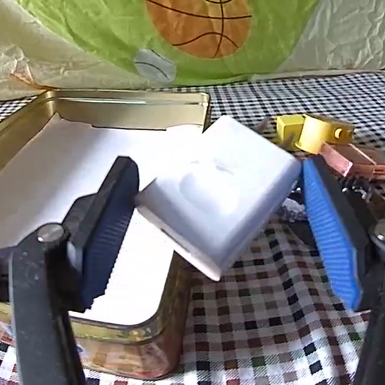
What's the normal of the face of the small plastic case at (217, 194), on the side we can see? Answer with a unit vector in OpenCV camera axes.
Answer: [-0.02, -0.40, -0.92]
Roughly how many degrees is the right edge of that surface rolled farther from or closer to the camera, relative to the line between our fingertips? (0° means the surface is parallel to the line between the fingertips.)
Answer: farther from the camera by 2 degrees
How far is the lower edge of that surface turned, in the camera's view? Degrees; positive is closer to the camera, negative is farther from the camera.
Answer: 23
